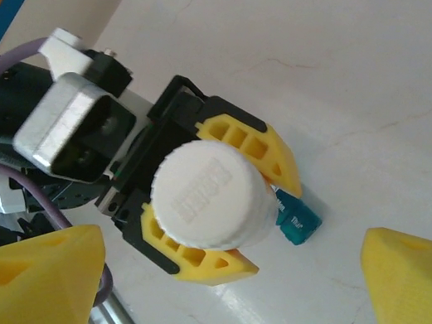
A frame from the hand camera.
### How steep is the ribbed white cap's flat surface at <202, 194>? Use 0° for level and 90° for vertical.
18 degrees

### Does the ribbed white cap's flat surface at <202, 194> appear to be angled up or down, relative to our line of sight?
up

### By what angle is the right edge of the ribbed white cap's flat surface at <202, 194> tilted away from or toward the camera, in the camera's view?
15 degrees toward the camera

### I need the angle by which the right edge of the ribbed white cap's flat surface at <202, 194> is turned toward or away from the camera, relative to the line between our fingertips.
10 degrees toward the camera

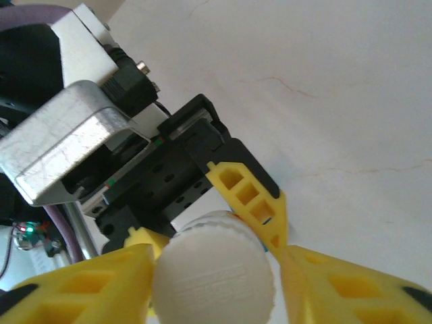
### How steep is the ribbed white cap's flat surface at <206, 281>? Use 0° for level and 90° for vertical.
23 degrees

